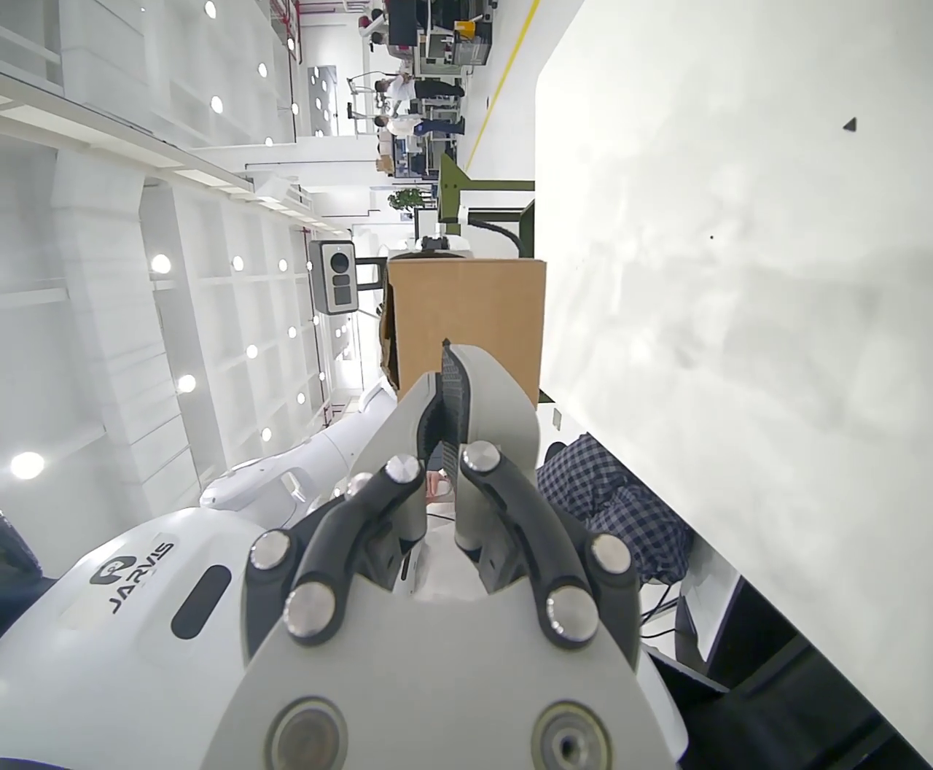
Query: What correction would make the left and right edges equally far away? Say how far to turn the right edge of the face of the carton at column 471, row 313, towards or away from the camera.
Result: Turn it away from the camera by 3 degrees
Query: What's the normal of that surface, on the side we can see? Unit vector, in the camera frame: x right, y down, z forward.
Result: x=-0.07, y=0.33, z=-0.94
